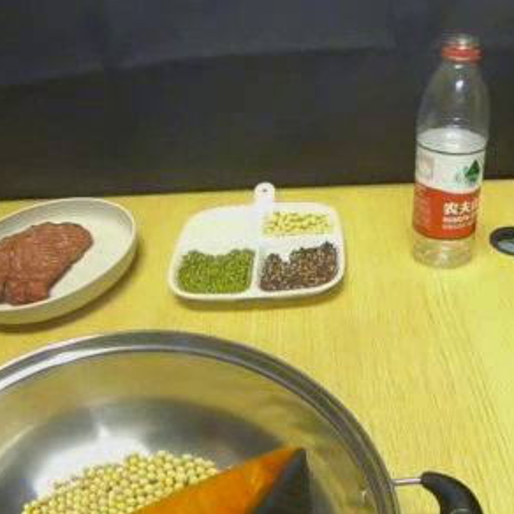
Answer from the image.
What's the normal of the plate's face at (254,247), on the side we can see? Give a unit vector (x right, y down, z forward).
[-0.14, -0.80, -0.59]
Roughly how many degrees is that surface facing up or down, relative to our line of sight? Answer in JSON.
{"direction": "up", "degrees": 55}
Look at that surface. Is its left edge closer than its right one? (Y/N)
N
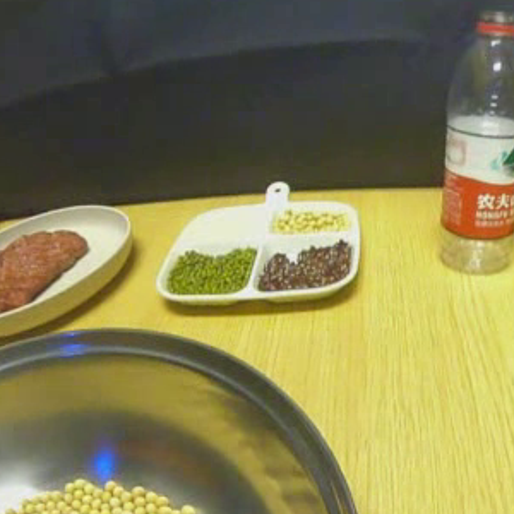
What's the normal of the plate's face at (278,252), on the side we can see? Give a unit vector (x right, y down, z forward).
[-0.18, -0.85, -0.50]
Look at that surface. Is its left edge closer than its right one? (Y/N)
N
